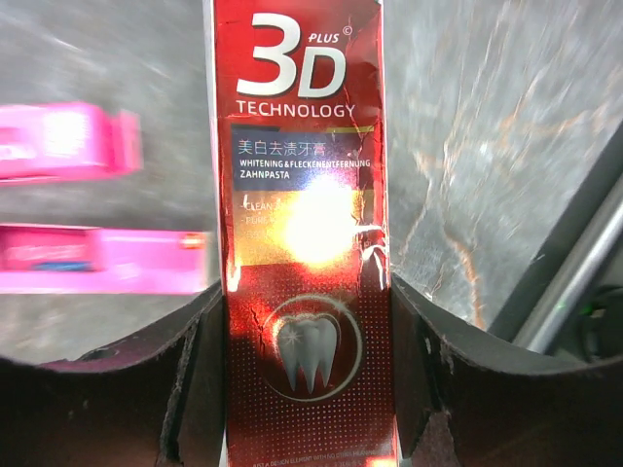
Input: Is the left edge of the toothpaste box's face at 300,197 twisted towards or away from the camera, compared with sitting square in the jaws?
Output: towards the camera
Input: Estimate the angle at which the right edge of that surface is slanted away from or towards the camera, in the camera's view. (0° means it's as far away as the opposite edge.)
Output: away from the camera by 6°
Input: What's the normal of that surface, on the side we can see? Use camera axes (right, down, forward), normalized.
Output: [0.14, -0.01, -0.99]
